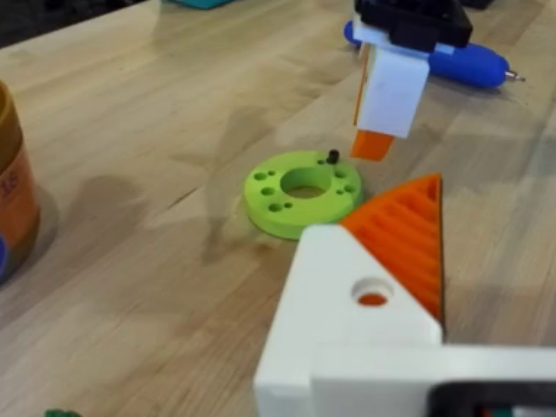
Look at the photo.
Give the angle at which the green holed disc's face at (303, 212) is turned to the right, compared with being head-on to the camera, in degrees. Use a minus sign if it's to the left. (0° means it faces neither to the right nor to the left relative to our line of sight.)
-1
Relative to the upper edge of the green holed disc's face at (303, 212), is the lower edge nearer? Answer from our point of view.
Yep.
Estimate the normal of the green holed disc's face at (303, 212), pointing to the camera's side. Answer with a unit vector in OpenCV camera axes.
(-0.04, -0.74, -0.67)
